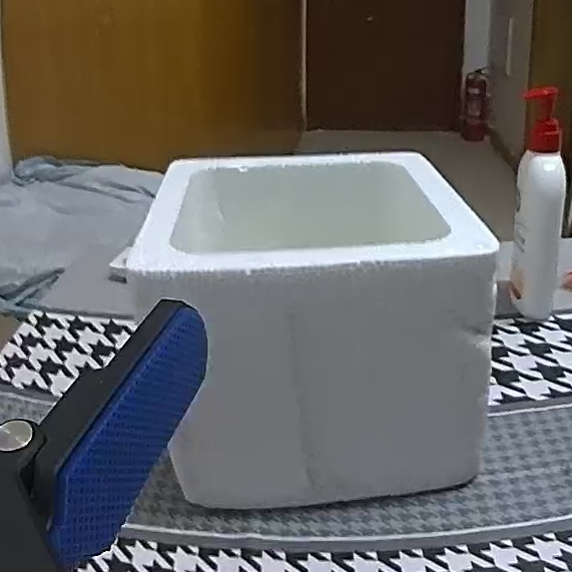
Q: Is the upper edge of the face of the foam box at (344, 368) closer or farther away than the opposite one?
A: Closer.
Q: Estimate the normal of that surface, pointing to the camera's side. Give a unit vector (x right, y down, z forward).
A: (0.05, 0.47, -0.88)
